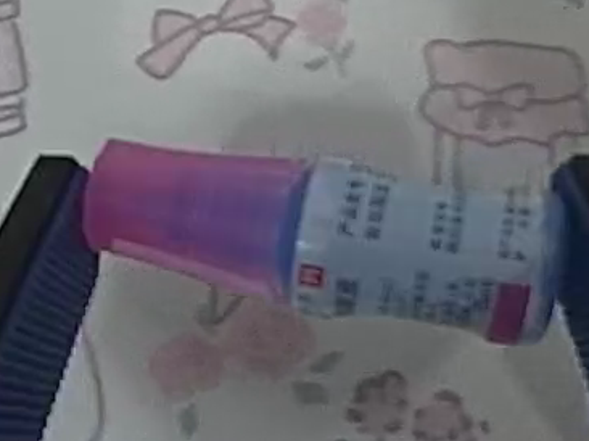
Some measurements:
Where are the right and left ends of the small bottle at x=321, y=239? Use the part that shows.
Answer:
x=559, y=274 and x=86, y=191
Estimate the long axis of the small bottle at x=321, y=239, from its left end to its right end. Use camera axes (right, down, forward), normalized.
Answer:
(0.96, 0.17, -0.21)
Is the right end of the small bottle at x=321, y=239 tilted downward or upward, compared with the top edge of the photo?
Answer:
down
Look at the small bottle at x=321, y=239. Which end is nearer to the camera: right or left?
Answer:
right
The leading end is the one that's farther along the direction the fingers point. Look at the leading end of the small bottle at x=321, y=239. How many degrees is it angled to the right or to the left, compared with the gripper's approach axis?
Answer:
75 degrees left
